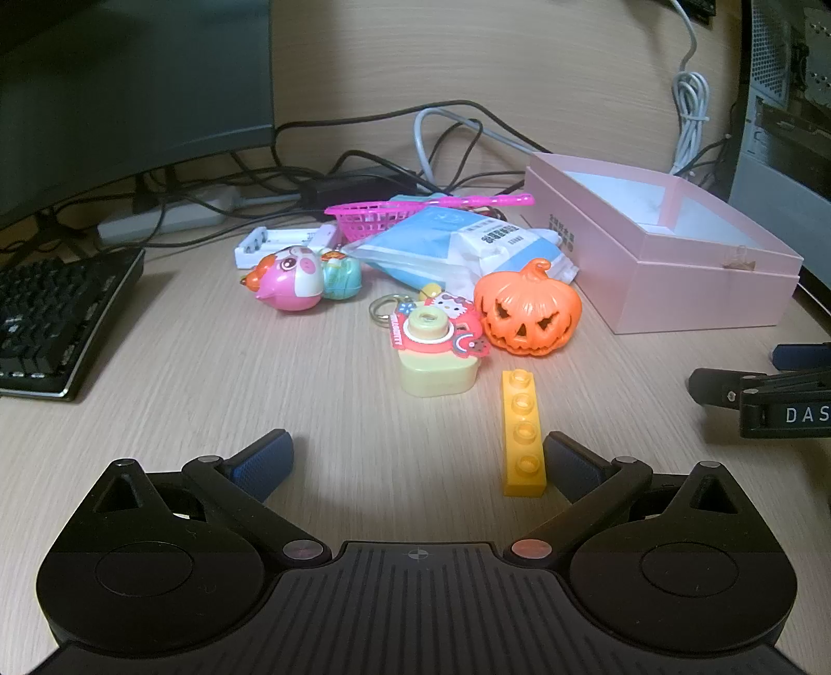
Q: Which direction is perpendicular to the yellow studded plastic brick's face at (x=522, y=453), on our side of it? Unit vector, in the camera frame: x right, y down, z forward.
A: [-0.05, -0.77, -0.64]
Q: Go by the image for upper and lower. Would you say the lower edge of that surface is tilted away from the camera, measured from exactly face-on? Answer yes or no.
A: no
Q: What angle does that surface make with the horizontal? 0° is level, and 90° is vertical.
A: 4 degrees
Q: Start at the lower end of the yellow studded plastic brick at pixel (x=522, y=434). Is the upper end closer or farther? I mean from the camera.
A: farther
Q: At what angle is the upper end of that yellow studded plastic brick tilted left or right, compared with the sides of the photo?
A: left by 2 degrees
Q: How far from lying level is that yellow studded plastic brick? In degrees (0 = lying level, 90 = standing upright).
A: 2 degrees
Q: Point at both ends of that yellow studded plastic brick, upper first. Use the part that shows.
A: (x=518, y=369) and (x=524, y=498)
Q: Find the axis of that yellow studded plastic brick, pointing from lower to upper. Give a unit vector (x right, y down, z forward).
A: [0.14, -0.64, 0.75]
